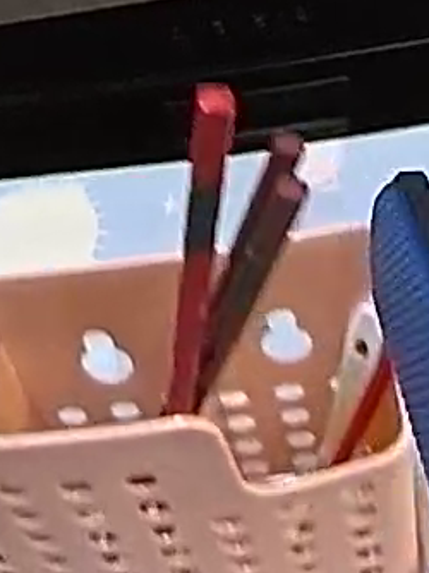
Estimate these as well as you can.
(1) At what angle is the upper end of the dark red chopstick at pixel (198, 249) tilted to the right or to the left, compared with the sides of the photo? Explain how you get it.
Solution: Ends: upper (217, 84); lower (178, 413)
Result: 7° to the right
